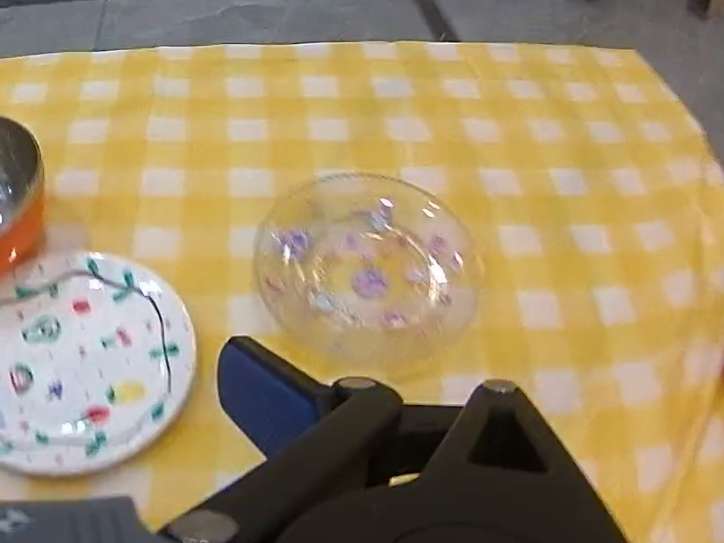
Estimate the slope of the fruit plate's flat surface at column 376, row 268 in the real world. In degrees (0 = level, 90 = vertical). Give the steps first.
Normal (right, down, forward): x=0.18, y=-0.60, z=-0.78
Up: x=0.16, y=-0.63, z=-0.76
Result: 2 degrees
